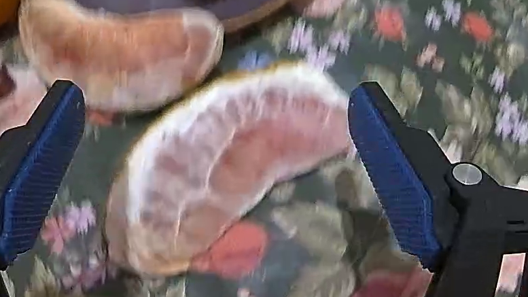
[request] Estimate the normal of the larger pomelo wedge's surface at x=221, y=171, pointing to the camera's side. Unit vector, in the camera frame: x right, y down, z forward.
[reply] (0.33, -0.06, -0.94)
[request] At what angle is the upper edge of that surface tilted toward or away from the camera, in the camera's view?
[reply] 0 deg
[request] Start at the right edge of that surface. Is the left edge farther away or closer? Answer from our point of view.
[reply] closer
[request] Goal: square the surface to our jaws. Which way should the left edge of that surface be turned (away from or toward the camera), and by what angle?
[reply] turn it 13 deg away from the camera
